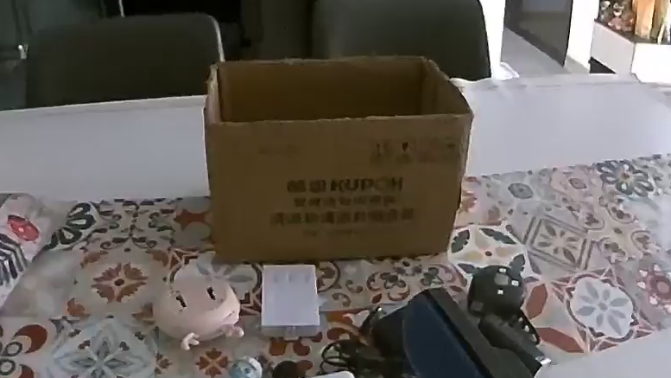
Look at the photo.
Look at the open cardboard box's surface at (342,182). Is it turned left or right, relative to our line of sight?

Right

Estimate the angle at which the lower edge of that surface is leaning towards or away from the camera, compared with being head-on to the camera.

34 degrees away from the camera

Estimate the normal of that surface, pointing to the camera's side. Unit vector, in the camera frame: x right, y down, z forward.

(0.11, 0.56, -0.82)

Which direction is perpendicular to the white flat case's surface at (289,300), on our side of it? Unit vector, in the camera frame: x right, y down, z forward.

(0.07, -0.83, -0.55)

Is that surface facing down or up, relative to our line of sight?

Up

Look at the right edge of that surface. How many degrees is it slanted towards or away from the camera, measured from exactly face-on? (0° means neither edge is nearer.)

3 degrees away from the camera

